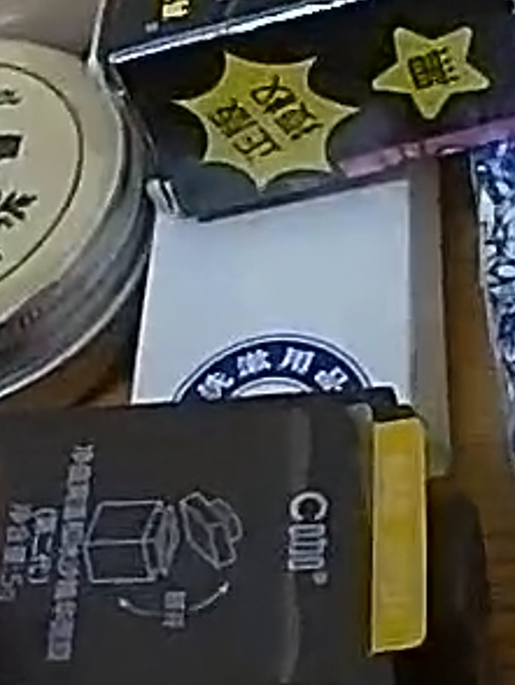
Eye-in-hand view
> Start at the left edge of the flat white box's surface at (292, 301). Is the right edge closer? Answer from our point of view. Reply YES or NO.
YES
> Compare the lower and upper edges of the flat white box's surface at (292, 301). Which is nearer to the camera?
The lower edge.
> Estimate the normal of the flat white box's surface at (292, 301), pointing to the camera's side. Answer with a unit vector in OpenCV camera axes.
(-0.25, -0.53, -0.81)
